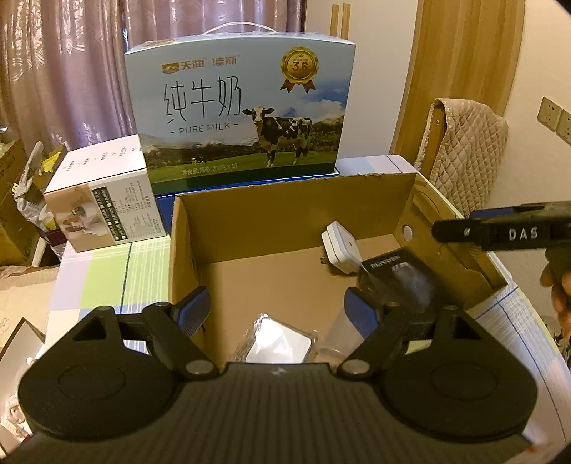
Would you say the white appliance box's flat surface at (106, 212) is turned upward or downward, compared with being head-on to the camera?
Down

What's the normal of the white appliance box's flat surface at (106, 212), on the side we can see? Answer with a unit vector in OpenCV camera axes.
(0.32, 0.69, -0.65)

